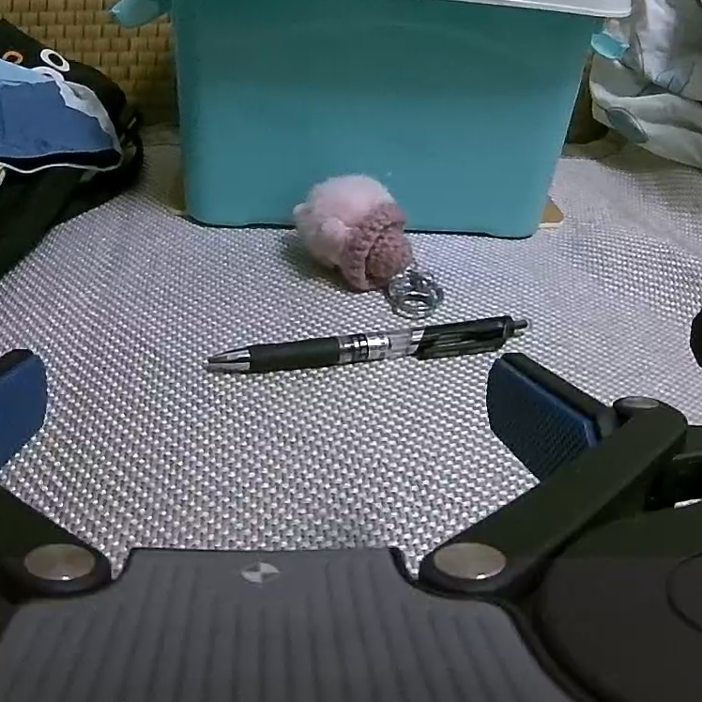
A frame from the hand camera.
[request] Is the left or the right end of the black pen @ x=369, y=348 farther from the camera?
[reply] the right end
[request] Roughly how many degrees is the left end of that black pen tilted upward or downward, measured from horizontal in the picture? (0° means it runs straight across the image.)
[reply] downward by 6 deg
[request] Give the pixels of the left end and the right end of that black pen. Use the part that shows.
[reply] x=207, y=361 and x=529, y=329
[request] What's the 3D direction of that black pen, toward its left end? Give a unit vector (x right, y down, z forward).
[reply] (-0.95, 0.08, -0.30)
